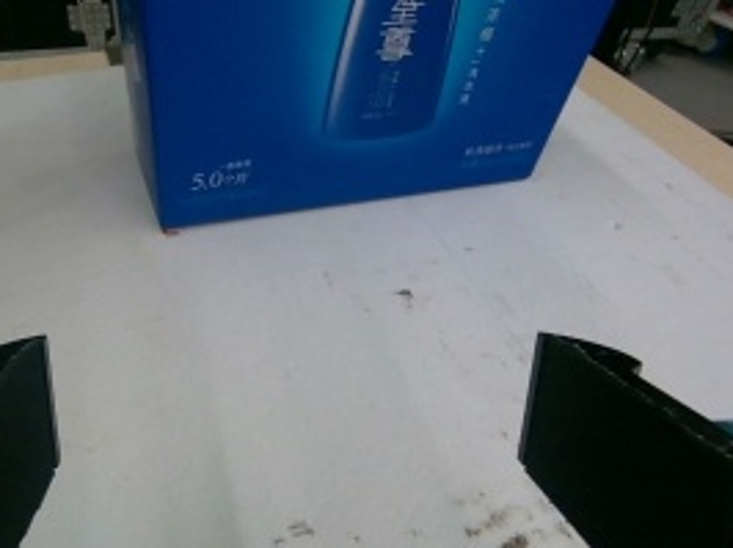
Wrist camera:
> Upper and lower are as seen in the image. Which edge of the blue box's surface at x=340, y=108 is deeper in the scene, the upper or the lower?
Lower
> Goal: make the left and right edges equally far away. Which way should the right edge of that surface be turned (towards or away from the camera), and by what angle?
Turn it 25 degrees towards the camera
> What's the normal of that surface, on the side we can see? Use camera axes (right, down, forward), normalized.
(0.38, 0.68, -0.63)
